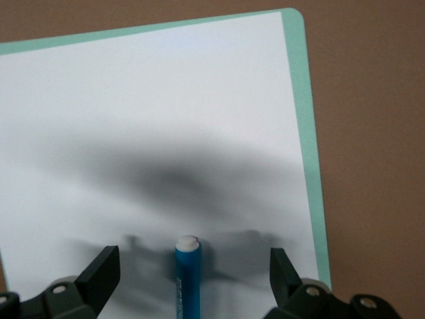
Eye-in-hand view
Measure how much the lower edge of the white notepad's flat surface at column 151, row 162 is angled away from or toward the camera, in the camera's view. 5° away
